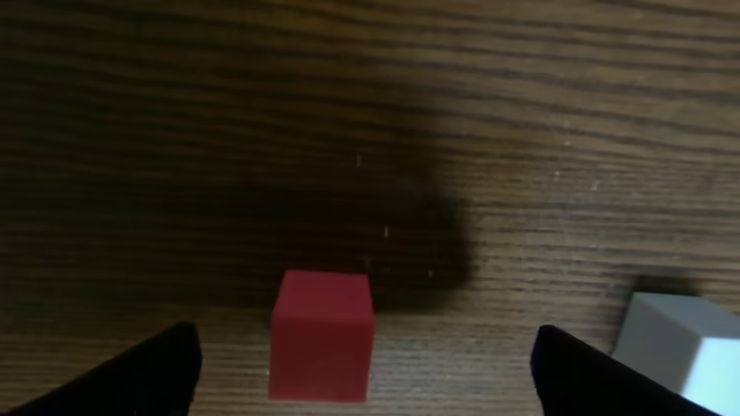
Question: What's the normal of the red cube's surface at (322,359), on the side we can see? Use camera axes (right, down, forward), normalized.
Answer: (0.07, 0.14, -0.99)

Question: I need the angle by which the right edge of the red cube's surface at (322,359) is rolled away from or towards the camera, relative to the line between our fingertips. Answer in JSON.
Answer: {"direction": "away", "degrees": 6}

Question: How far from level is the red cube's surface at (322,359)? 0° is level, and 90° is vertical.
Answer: 5°

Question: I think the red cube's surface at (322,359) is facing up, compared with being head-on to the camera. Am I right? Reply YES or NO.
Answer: NO

